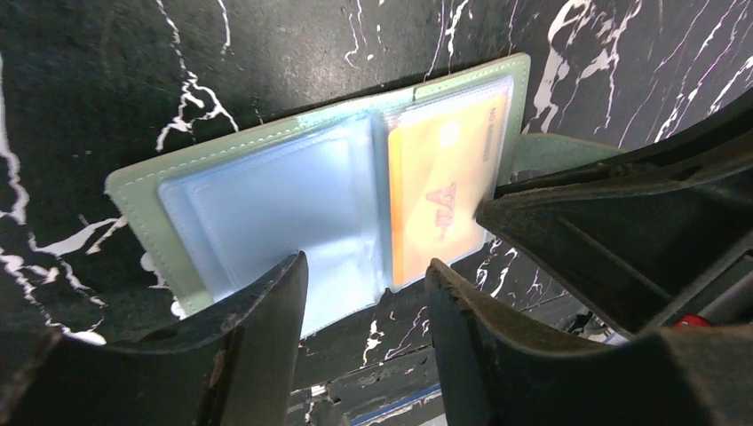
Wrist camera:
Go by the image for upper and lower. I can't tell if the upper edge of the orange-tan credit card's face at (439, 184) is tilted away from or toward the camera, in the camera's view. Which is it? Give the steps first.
Normal (right, down, forward): [0.47, 0.53, -0.71]
Result: toward

